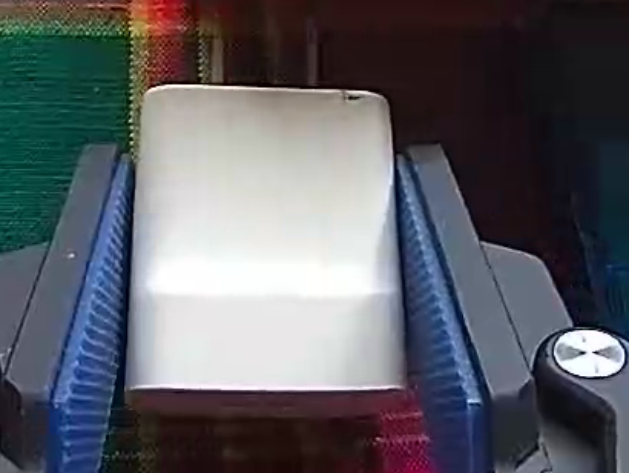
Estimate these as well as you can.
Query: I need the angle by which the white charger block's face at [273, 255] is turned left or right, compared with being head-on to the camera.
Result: 4° right
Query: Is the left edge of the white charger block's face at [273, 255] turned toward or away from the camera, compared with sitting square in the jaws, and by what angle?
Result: 2° toward
